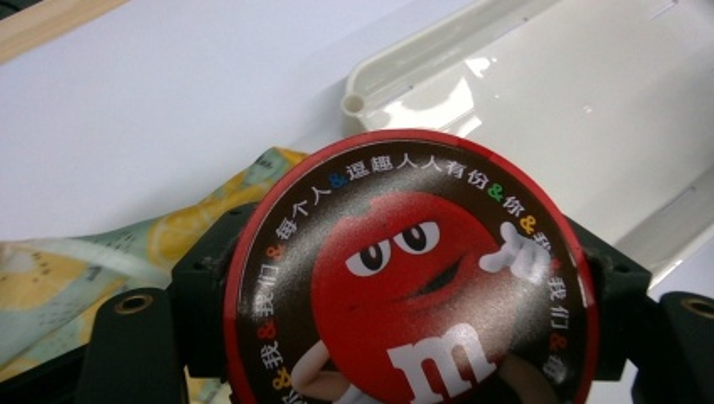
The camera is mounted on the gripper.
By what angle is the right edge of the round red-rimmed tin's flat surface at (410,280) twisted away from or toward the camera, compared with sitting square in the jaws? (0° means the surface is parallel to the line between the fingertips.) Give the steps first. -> Normal (right, down, forward): (0.03, -0.17, -0.99)
Line between the fingertips: (1.00, 0.00, 0.00)
Result: 2 degrees away
